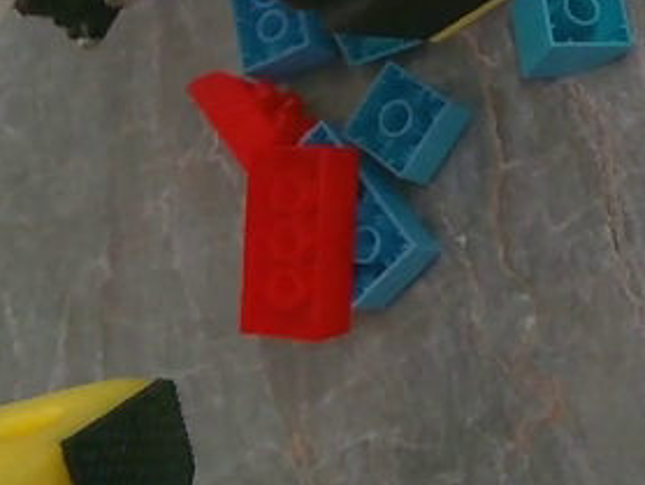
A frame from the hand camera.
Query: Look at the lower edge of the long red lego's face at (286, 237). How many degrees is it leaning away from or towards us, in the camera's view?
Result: away by 1°
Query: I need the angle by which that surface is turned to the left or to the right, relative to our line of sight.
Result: left by 35°
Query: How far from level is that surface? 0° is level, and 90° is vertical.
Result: 8°
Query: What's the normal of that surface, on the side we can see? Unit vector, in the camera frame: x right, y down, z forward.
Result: [-0.54, 0.02, -0.84]
